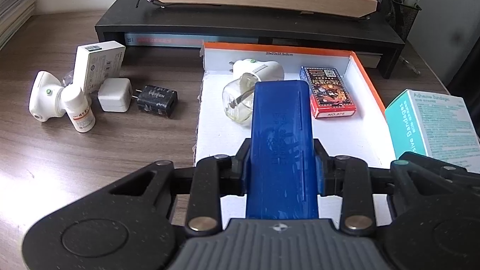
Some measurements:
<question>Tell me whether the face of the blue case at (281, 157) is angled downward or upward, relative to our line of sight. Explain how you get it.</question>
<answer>Normal (right, down, forward): x=-0.16, y=-0.48, z=-0.86
Result: up</answer>
